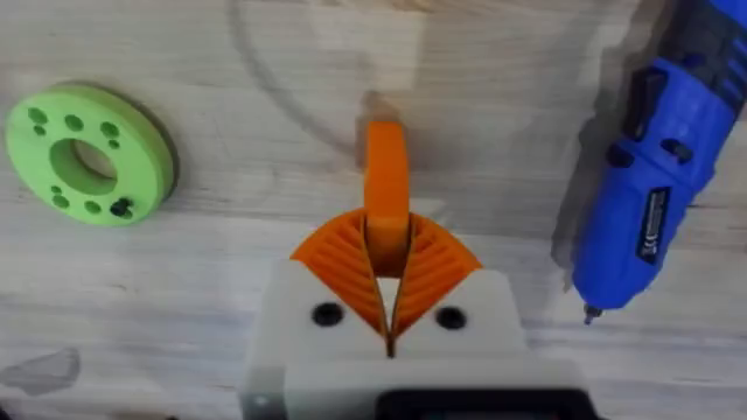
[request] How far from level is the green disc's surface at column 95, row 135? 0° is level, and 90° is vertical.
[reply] 0 degrees.
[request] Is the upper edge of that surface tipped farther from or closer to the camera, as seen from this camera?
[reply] Closer.
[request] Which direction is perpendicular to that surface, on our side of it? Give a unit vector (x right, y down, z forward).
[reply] x=-0.05, y=0.57, z=-0.82
